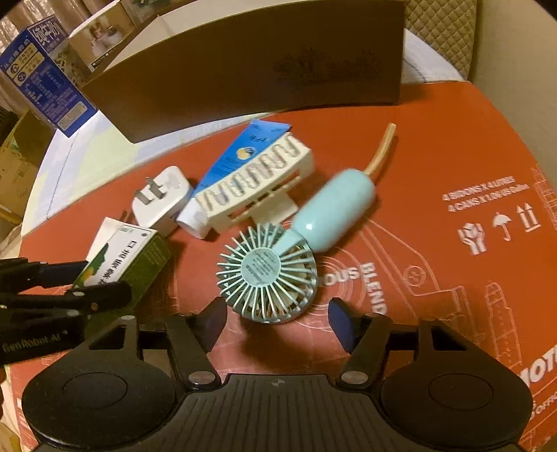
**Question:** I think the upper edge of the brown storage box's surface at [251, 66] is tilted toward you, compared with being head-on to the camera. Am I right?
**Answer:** Yep.

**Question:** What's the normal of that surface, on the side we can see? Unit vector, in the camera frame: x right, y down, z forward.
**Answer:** (-0.06, 0.92, -0.39)

